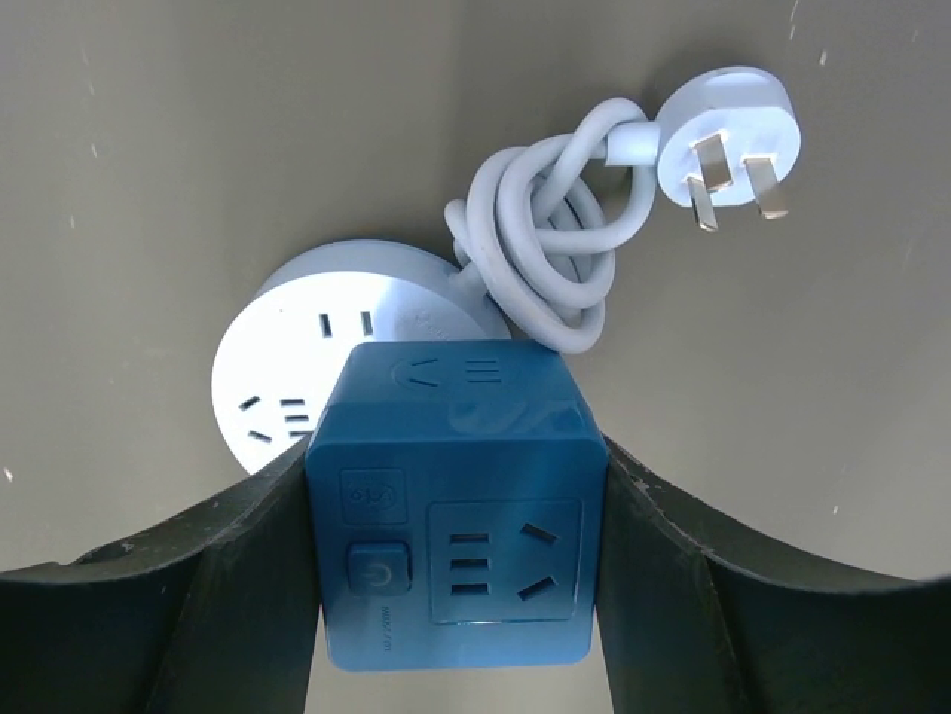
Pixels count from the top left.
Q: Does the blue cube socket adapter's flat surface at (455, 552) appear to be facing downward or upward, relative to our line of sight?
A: Down
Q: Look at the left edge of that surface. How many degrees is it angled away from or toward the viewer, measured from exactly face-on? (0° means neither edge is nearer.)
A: 0 degrees
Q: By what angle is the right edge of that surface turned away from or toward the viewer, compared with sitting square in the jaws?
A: 1 degree away
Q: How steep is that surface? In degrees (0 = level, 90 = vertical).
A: 12 degrees
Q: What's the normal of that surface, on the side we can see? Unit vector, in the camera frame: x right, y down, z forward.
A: (0.04, 0.29, -0.96)
